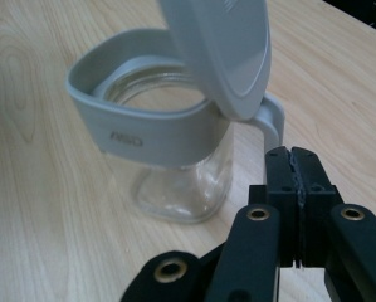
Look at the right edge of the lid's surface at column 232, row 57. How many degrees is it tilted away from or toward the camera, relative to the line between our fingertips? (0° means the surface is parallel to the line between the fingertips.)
70 degrees away from the camera
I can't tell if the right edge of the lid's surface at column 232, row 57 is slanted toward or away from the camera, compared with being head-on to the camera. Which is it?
away from the camera
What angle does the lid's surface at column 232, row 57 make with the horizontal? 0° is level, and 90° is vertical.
73 degrees
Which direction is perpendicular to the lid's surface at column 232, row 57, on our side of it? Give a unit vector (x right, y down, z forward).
(0.82, 0.07, -0.57)
